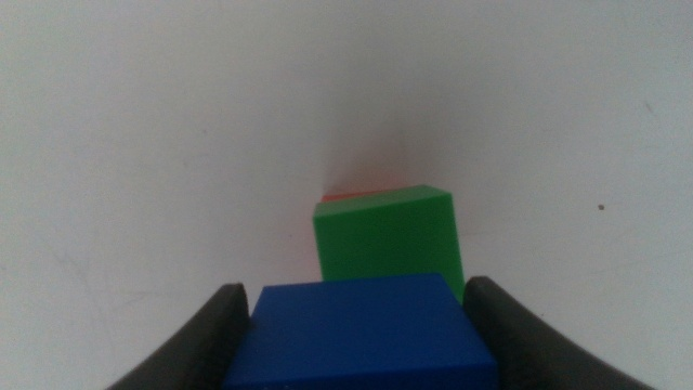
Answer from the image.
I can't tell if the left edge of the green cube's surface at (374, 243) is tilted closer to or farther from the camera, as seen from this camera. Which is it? closer
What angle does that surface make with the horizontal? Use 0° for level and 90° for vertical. 1°
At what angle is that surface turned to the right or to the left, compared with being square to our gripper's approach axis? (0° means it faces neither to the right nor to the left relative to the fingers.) 6° right
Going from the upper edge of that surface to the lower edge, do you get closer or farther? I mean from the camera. farther
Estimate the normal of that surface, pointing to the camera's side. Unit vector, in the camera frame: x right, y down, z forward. x=0.09, y=0.08, z=-0.99
